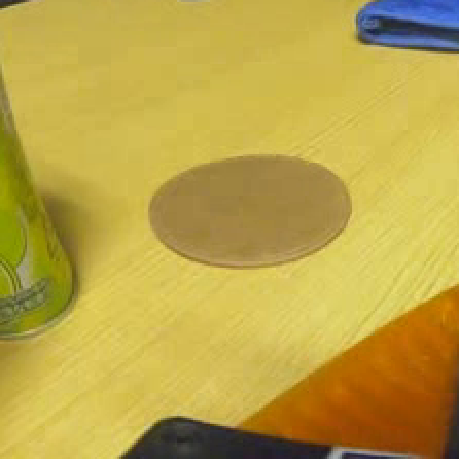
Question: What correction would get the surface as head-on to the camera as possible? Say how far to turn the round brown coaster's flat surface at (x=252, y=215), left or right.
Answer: turn it 9° right

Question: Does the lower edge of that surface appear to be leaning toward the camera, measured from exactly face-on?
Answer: yes

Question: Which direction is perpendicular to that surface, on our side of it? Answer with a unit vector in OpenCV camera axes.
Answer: x=-0.11, y=-0.80, z=-0.60

